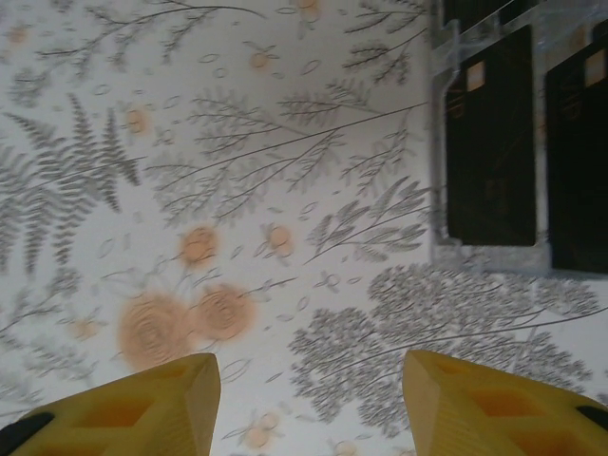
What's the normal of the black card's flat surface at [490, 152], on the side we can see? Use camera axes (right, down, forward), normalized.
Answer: x=-0.93, y=-0.03, z=-0.36
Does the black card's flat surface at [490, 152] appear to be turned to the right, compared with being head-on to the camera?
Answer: no
